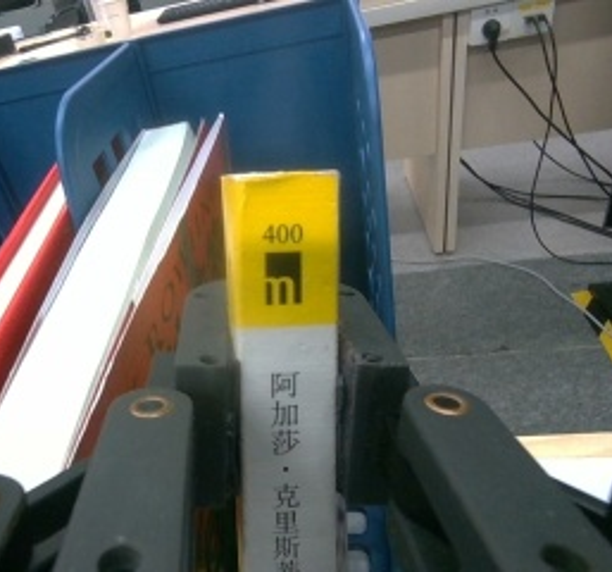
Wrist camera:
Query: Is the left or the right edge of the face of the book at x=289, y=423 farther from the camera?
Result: Right
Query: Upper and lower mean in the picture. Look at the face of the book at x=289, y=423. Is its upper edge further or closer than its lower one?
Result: Closer
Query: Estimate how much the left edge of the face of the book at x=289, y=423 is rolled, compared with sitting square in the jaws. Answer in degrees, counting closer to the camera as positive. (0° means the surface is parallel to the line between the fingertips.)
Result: 1
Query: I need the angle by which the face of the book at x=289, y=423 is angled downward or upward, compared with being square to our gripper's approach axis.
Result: 8° up
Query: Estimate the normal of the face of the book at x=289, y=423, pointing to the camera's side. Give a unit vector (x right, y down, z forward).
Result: [0.17, 0.17, -0.97]
